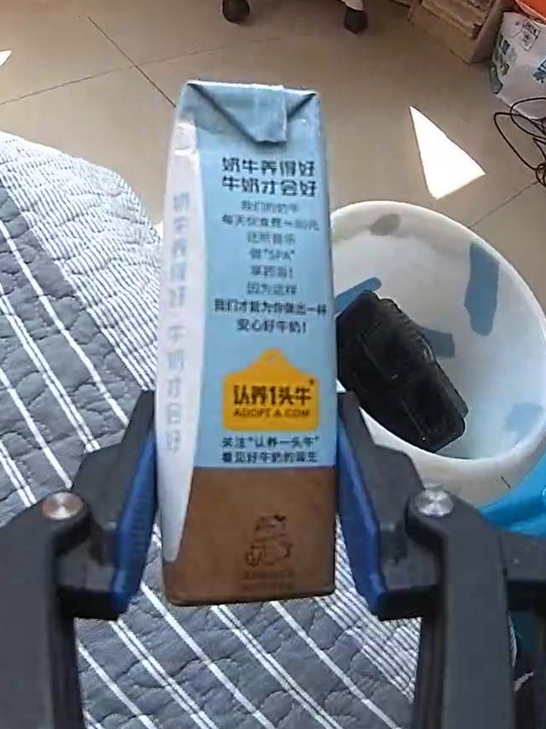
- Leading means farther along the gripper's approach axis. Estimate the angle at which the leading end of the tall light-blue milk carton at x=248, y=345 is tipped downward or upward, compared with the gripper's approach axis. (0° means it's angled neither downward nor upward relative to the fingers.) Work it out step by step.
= Ends: upper x=245, y=80; lower x=250, y=607
Axis, lower to upper (right, down, forward): [-0.02, -0.99, 0.14]
Fingers: [-0.06, -0.42, 0.91]
Result: Up by 57°
